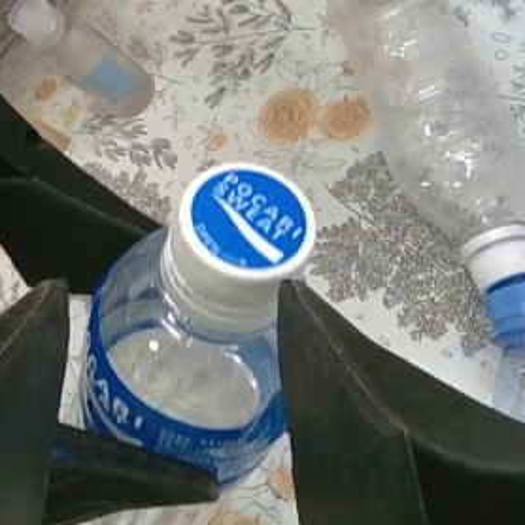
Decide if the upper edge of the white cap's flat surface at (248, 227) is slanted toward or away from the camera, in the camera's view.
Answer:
away from the camera
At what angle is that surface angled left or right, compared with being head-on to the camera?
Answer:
17° right
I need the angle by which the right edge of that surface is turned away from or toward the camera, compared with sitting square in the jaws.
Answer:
11° away from the camera
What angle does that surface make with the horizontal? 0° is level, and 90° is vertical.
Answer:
44°
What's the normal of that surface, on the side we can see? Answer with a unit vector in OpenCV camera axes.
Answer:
[0.28, -0.45, -0.85]
